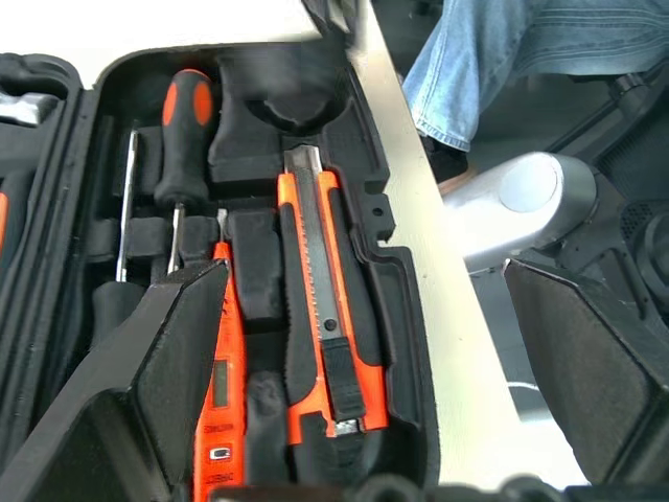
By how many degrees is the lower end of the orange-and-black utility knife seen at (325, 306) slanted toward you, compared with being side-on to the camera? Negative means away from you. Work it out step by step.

Ends: lower (347, 482); upper (304, 145)
Axis, upper to lower (right, down, forward): (0.13, 0.87, -0.47)
Result: 24

